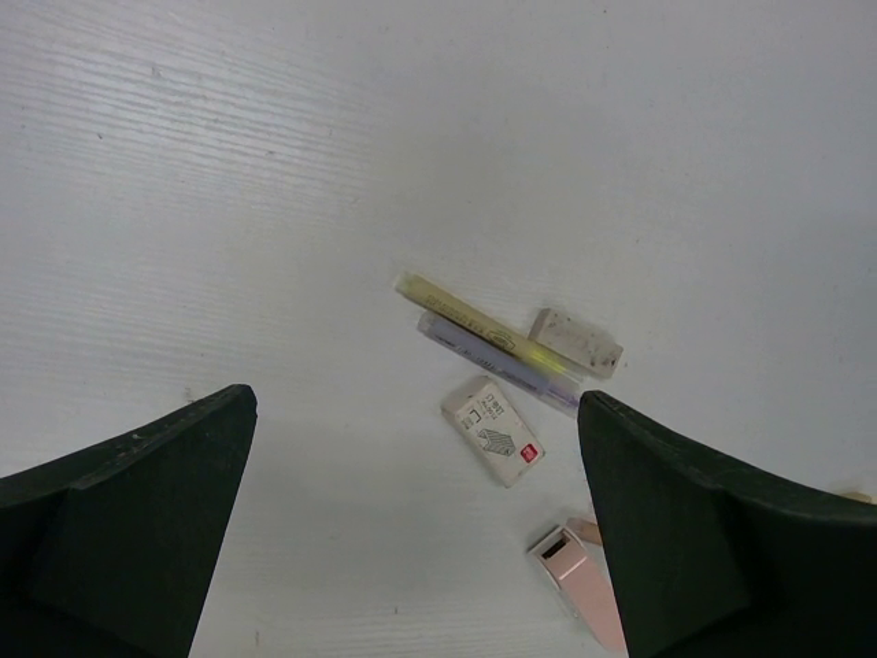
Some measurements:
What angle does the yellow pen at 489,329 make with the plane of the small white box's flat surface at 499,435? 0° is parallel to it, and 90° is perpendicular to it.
0°
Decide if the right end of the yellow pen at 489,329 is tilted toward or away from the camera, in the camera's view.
away
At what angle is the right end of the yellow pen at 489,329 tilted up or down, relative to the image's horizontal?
down by 29°
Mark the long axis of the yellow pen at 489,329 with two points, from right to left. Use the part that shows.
581,381 and 399,280
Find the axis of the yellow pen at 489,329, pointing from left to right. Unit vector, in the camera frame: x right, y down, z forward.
x=0.84, y=0.45, z=0.29
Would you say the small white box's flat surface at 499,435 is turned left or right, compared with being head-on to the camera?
right
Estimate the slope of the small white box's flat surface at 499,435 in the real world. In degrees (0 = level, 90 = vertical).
2°
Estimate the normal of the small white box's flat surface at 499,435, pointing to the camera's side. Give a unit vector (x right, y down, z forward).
x=0.33, y=0.02, z=-0.95
